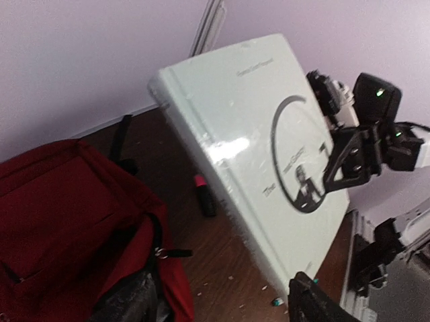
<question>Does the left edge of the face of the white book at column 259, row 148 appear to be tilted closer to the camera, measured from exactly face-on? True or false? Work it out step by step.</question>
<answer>Normal (right, down, forward): (0.58, -0.10, -0.81)
Result: True.</answer>
